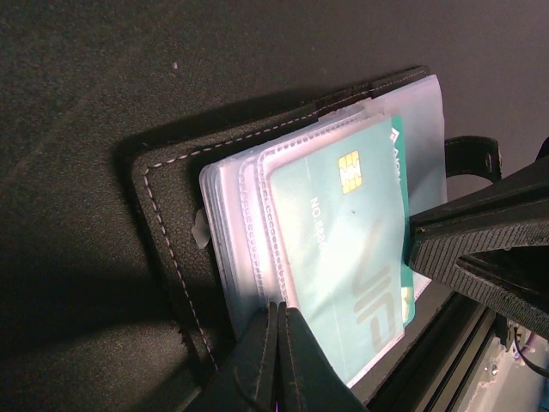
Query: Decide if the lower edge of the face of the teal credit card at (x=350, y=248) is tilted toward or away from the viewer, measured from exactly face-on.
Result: away
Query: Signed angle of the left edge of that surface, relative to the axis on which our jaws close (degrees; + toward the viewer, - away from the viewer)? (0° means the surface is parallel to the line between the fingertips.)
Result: 41
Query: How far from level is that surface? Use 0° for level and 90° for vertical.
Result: 4°
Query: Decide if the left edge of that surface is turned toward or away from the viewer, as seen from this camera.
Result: toward
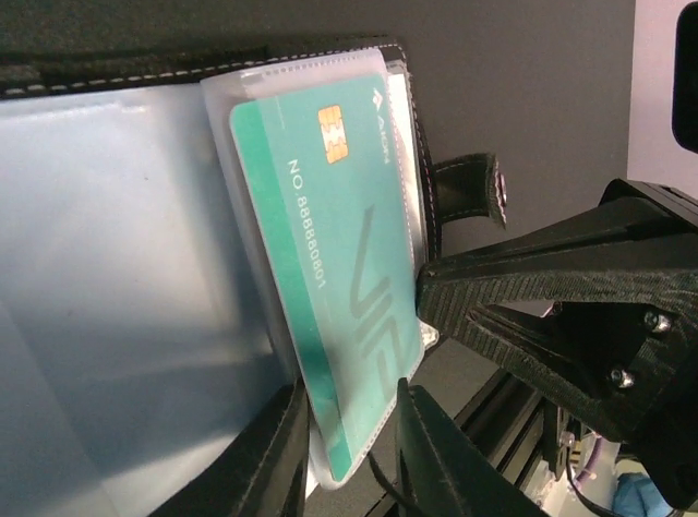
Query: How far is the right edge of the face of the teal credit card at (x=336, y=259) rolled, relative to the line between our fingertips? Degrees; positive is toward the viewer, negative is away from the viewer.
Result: -54
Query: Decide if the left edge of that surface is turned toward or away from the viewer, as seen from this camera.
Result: toward
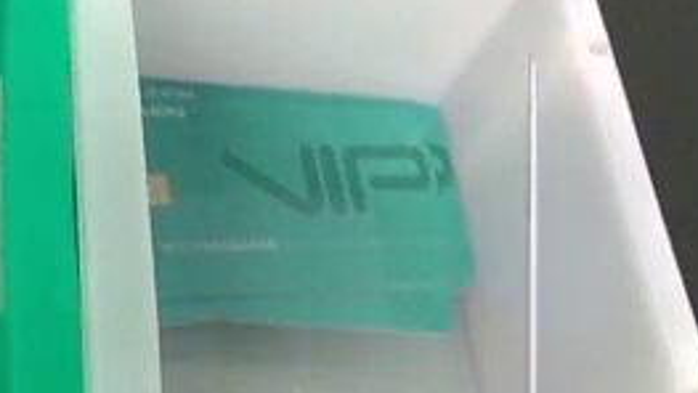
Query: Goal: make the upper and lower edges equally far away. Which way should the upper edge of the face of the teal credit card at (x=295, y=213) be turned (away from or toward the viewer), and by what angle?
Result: turn it toward the viewer by 26°
